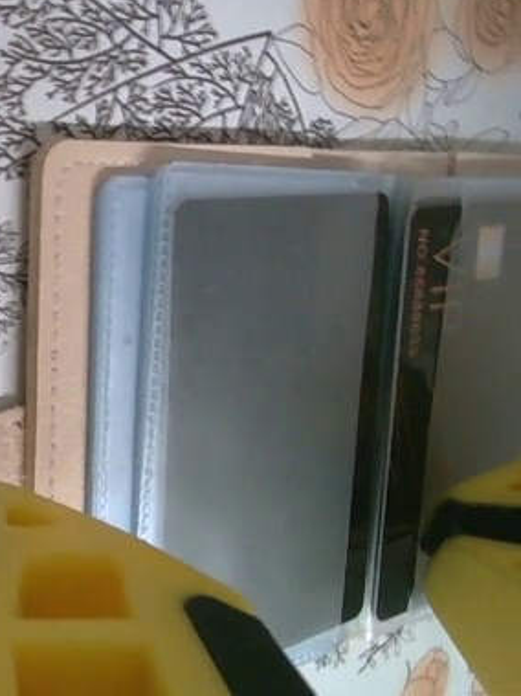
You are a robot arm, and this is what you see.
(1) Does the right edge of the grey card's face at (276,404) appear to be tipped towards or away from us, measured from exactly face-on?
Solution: away from us
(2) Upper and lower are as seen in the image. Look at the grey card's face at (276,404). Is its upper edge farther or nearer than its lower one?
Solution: nearer
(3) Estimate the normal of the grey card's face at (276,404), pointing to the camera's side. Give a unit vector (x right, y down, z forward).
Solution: x=0.72, y=0.23, z=-0.66
